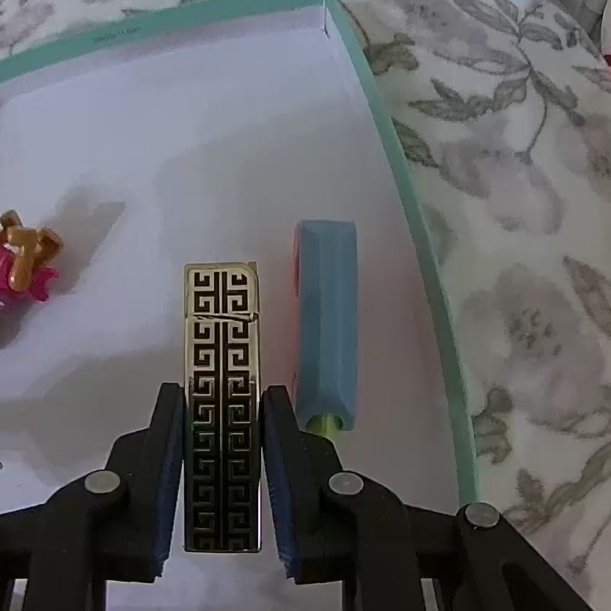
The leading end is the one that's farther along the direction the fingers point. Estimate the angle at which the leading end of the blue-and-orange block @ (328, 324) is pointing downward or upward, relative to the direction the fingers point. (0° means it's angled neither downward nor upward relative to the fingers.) 58° up
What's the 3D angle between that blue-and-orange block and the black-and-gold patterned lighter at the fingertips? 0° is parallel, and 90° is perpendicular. 4°
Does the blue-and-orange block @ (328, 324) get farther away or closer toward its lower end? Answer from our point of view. closer
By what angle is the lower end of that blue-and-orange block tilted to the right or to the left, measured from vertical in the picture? 2° left
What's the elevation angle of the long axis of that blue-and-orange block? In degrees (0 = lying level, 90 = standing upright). 0°
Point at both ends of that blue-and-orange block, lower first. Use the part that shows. (323, 430) and (329, 219)
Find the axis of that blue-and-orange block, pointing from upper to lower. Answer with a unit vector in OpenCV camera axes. [-0.03, 0.97, -0.25]
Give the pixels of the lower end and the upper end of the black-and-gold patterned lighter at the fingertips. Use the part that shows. (220, 553) and (223, 262)
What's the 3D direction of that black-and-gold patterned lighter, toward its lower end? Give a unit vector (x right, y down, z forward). [0.04, 0.96, -0.26]
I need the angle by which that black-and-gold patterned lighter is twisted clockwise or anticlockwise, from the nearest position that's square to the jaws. 1° clockwise
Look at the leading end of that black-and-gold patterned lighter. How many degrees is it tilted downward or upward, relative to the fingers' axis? 56° up
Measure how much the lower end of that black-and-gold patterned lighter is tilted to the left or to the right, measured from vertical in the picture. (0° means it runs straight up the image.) 1° left
